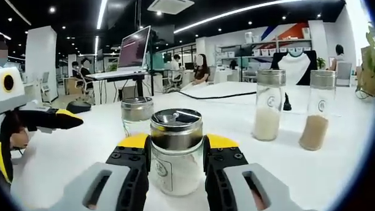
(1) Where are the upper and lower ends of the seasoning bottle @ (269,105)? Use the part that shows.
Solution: (271,69) and (261,140)
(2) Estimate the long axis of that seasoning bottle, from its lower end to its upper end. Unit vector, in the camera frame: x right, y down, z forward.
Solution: (-0.01, -0.95, -0.31)
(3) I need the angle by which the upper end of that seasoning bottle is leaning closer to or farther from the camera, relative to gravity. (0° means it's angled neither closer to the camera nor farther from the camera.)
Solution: 1° closer to the camera.
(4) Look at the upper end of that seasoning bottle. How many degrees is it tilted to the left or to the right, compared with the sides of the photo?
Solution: 8° to the right.
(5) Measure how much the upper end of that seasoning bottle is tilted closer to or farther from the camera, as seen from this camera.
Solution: 18° closer to the camera.
